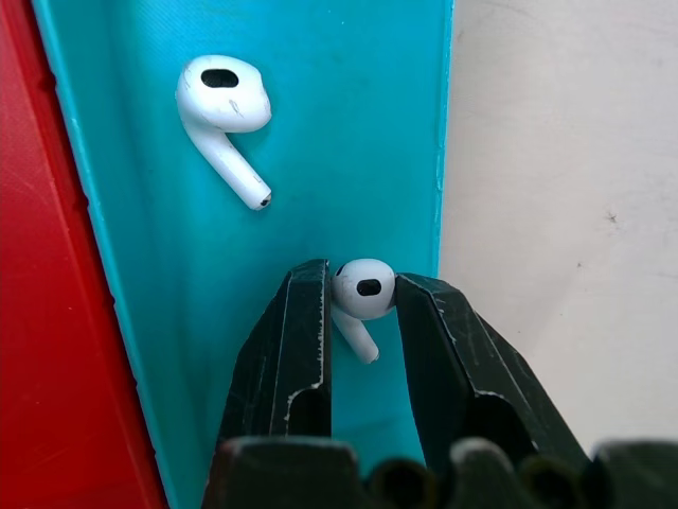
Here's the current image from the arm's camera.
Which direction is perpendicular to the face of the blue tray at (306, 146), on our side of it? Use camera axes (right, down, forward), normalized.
[0.31, 0.33, -0.89]
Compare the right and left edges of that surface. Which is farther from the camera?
right
